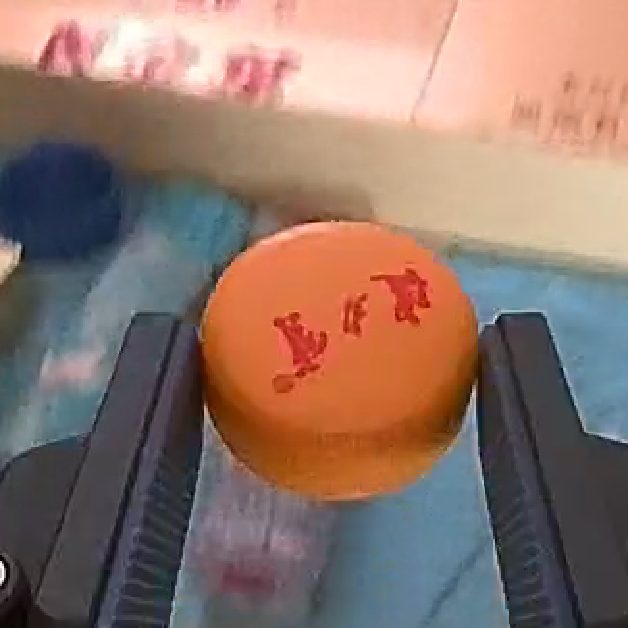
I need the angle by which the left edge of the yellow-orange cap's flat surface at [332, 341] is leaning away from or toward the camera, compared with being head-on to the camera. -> 3 degrees toward.
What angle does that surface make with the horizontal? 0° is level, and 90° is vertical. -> 17 degrees.
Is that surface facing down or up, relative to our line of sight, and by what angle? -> 23 degrees up.
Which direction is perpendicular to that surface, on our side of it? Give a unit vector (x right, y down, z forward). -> [0.03, -0.42, -0.91]
